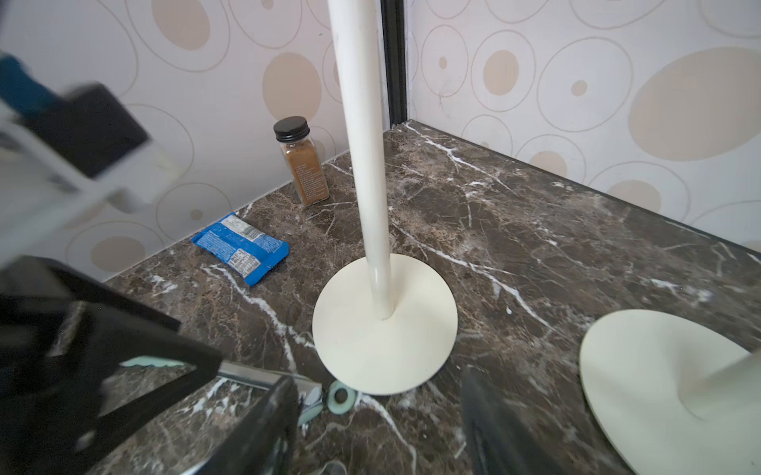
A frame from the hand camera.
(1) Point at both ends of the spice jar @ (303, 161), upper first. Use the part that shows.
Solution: (288, 117) and (317, 201)
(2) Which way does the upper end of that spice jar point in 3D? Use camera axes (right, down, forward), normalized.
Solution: (-0.15, -0.72, -0.68)
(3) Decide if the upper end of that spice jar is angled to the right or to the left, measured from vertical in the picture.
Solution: To the left
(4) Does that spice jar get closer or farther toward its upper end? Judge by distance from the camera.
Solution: Closer
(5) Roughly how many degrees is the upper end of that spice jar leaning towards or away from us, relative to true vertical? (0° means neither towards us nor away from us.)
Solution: Away from us by 3 deg
